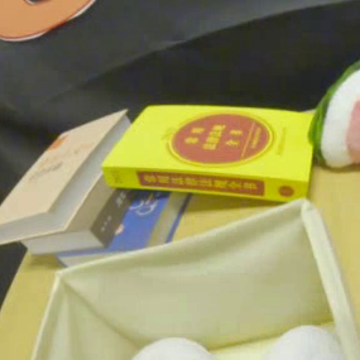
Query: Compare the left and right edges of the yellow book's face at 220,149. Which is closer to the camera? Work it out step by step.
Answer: Normal (right, down, forward): (-0.17, -0.74, -0.66)
Result: Right
